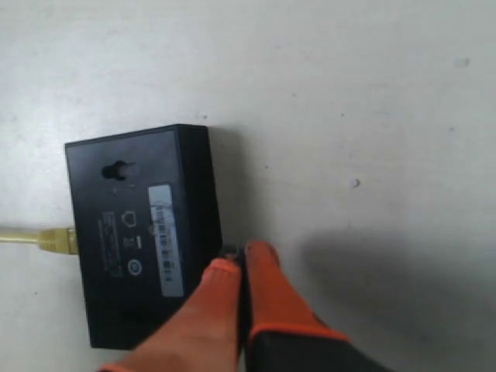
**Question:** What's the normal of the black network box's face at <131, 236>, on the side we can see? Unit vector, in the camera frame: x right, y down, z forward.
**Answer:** [-0.35, 0.10, -0.93]

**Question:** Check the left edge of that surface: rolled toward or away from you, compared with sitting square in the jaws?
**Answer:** away from me

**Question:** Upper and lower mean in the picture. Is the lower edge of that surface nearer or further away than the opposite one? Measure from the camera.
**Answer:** further away

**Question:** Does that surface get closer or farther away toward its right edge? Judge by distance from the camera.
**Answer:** closer

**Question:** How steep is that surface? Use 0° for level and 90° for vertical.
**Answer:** 1 degree

